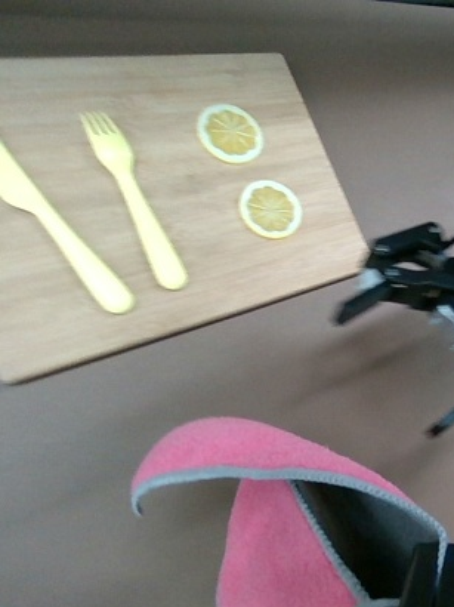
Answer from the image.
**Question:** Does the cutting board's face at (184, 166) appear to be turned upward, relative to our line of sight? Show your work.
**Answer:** Normal (right, down, forward): (0.25, -0.27, -0.93)
Result: yes

